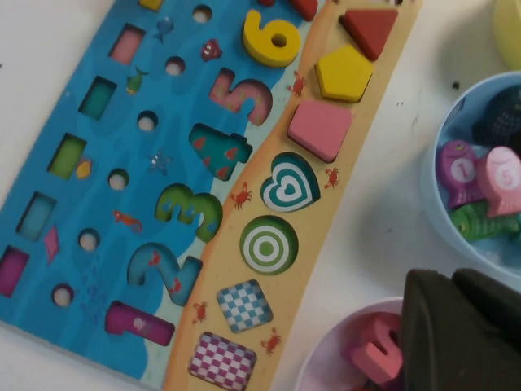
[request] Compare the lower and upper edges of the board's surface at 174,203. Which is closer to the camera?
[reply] Lower
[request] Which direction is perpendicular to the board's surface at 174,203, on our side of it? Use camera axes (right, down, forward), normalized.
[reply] (0.07, -0.20, -0.98)
